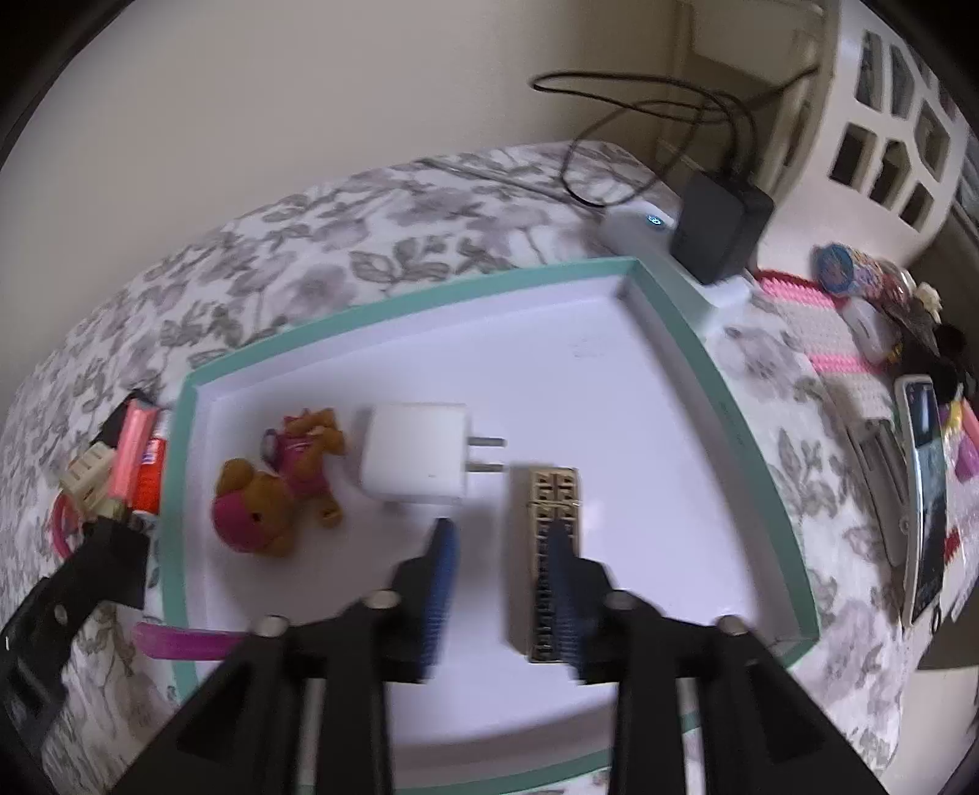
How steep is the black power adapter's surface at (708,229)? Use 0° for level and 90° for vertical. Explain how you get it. Normal (right, down, forward): x=-0.87, y=0.44, z=-0.21
Up: x=-0.04, y=-0.52, z=-0.85
Result: 89 degrees
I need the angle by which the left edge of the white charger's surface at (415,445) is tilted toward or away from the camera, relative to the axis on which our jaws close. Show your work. Normal (right, down, forward): x=-0.03, y=-0.52, z=-0.85
Line between the fingertips: x=1.00, y=0.00, z=-0.02
Result: 1 degree away from the camera
